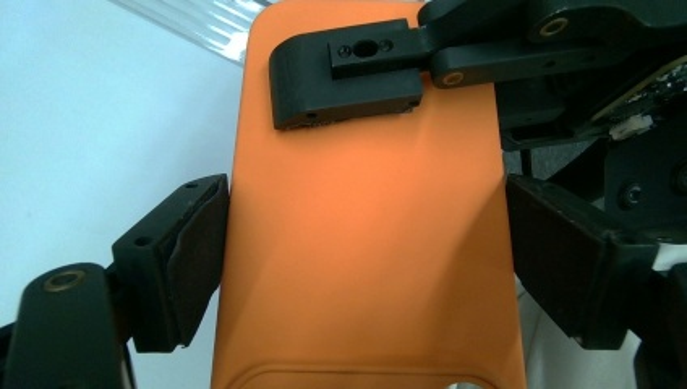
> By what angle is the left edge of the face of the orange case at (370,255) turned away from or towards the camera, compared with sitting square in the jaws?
1 deg towards
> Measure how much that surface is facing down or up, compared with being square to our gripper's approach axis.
34 deg up
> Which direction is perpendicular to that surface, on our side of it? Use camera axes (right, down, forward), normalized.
[0.01, -0.28, -0.96]
